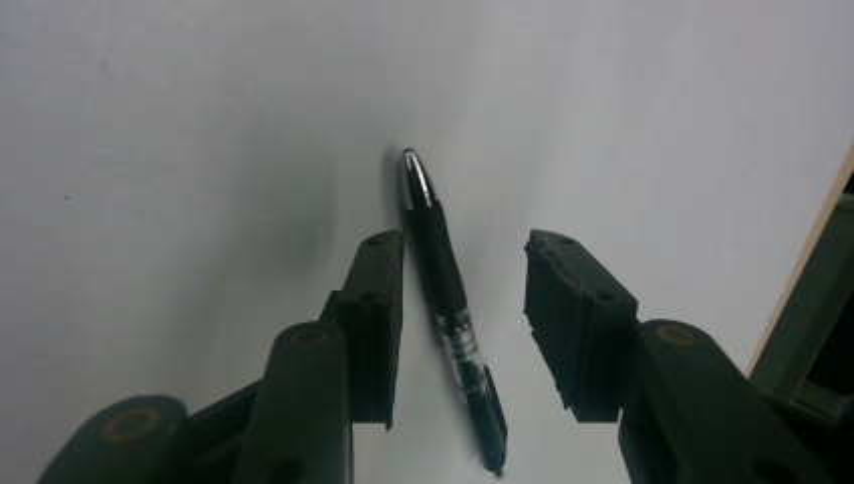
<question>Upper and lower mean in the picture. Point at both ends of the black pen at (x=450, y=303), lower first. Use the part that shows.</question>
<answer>(x=502, y=474) and (x=404, y=150)</answer>
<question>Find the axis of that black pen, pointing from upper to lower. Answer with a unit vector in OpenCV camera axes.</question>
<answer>x=0.26, y=0.83, z=0.49</answer>
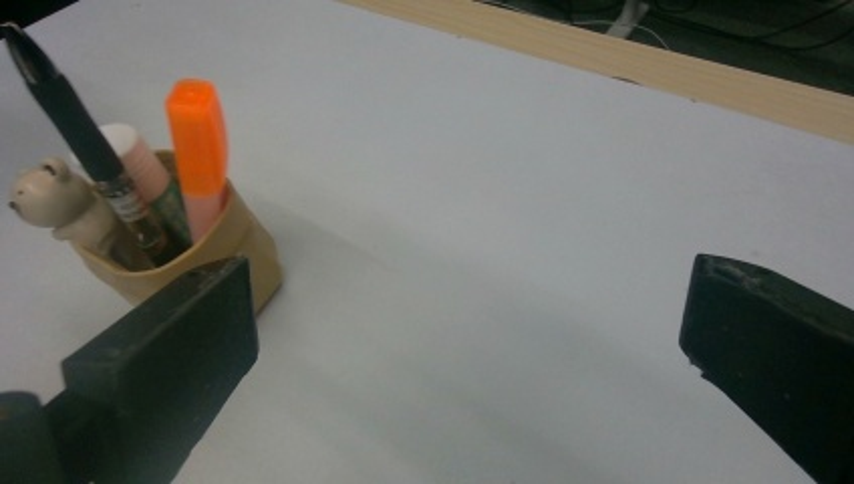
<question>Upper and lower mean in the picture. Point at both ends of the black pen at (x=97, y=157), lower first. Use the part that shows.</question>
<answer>(x=165, y=261) and (x=5, y=24)</answer>
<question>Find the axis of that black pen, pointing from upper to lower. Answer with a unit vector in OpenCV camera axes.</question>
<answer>x=-0.04, y=0.66, z=0.75</answer>
